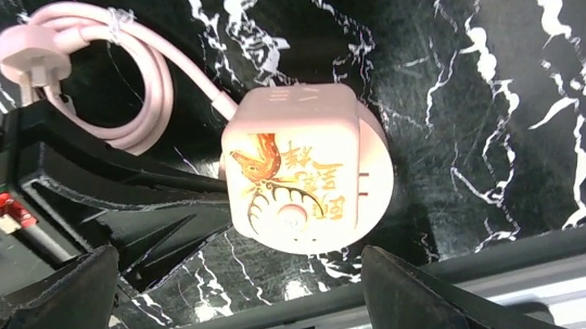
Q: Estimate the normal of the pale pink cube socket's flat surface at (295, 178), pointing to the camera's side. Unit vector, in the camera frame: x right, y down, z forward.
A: [-0.08, 0.44, -0.90]
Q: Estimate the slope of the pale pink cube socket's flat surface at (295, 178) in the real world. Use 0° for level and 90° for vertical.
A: 1°
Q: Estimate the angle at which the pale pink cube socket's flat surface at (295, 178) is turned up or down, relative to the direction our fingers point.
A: 19° up
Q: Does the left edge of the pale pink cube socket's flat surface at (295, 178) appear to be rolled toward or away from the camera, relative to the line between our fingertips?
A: Away from the camera
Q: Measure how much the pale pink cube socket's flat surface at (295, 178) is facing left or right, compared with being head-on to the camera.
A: 5° left
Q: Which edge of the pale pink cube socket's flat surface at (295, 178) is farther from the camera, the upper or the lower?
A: The lower edge
